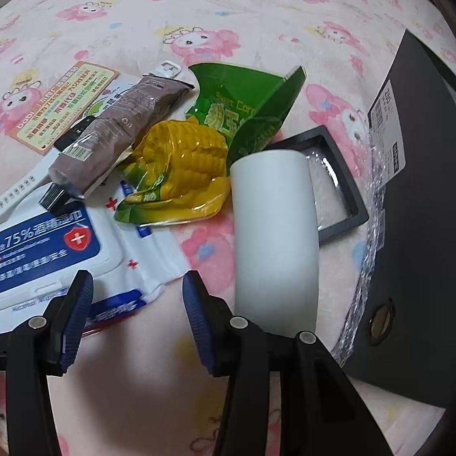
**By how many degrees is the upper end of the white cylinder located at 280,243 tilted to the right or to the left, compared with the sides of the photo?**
to the left by 1°

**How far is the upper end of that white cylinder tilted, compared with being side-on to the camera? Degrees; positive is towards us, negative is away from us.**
-2

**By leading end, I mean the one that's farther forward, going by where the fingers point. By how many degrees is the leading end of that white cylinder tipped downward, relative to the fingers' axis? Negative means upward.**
-66

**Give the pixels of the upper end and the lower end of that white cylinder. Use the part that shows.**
271,149 and 274,338

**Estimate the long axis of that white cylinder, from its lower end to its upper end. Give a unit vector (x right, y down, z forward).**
x=-0.03, y=-0.99, z=0.10

